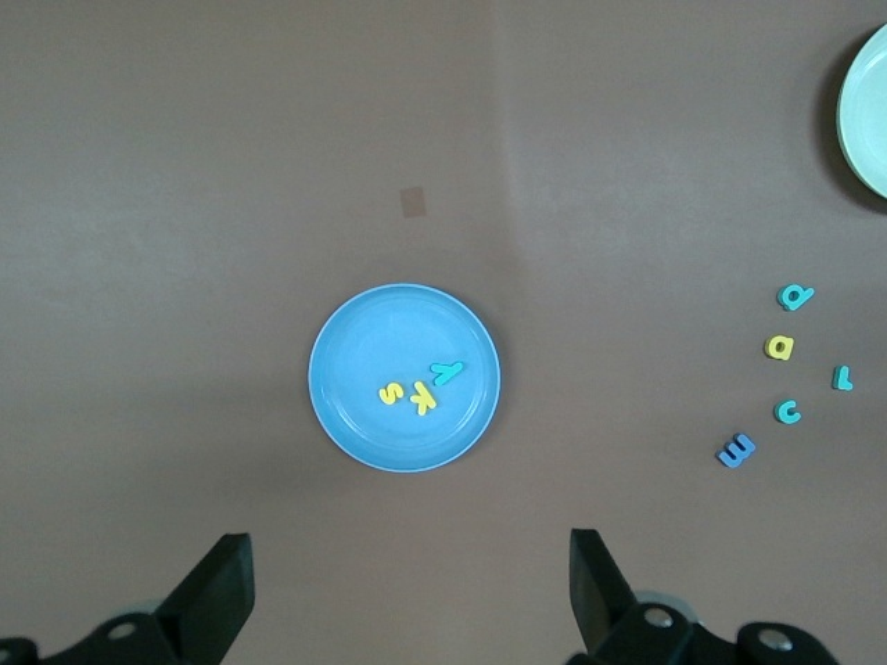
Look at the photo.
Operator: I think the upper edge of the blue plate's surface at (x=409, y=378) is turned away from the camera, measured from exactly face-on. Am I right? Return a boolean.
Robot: False
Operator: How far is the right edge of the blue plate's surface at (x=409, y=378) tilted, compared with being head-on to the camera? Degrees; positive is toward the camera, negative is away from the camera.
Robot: 5
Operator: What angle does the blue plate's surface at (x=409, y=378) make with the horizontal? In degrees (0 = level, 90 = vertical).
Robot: 1 degree
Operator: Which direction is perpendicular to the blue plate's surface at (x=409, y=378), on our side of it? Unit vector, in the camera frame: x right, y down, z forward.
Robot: (-0.02, 0.07, -1.00)
